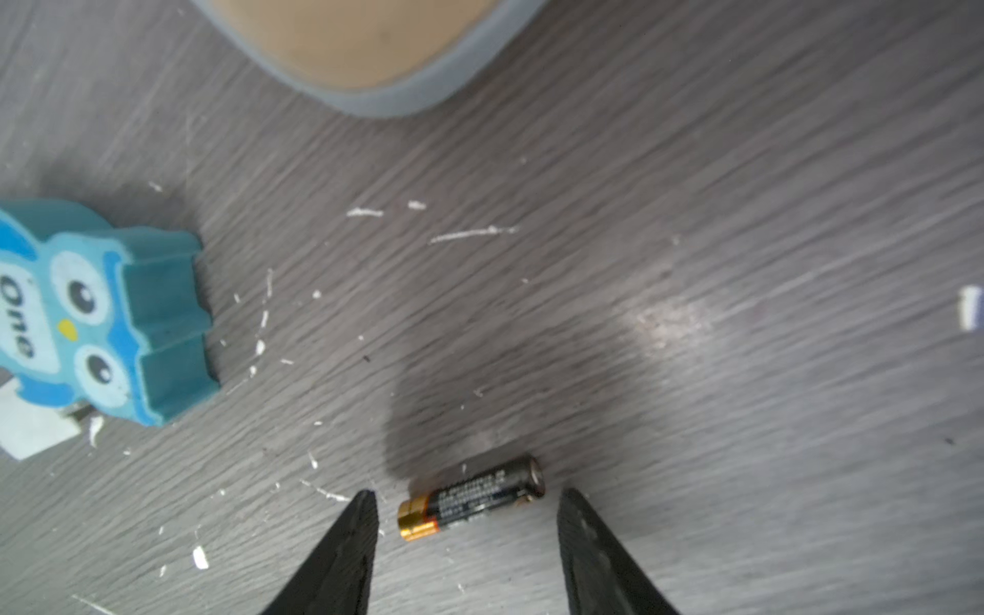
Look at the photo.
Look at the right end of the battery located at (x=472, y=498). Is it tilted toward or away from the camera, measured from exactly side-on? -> toward
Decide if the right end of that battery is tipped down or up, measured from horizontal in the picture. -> up
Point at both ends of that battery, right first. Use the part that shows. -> (x=540, y=469) and (x=398, y=528)
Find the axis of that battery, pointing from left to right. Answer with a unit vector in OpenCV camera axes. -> [0.86, -0.46, -0.21]
